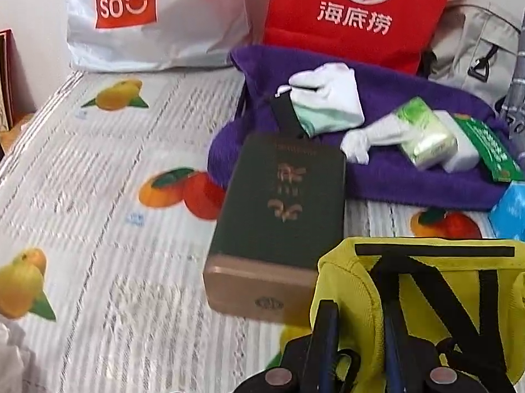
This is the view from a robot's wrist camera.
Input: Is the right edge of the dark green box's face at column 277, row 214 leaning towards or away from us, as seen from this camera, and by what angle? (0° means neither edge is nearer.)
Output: Away by 7°
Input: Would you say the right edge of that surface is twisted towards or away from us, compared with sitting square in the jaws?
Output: Away
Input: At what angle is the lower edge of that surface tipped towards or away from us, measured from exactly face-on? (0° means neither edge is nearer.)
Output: Towards by 38°
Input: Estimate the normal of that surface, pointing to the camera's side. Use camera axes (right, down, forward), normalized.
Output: (0.07, -0.65, -0.76)
